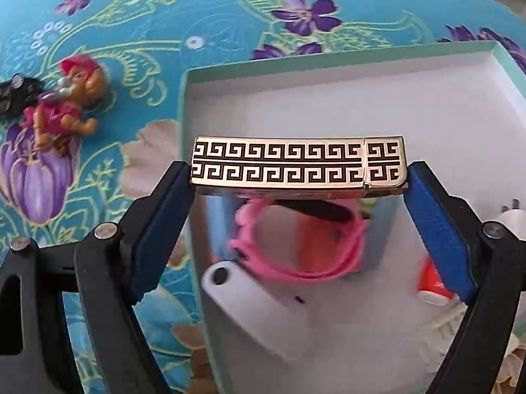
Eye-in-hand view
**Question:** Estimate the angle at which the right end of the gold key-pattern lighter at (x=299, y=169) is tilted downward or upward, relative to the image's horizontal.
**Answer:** Down by 2°.

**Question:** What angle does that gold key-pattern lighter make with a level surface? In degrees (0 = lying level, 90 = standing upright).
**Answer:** 6°.

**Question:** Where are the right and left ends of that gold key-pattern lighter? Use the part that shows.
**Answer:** (x=407, y=170) and (x=191, y=161)

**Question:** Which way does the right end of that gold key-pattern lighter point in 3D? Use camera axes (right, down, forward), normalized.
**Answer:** [0.99, 0.06, -0.12]

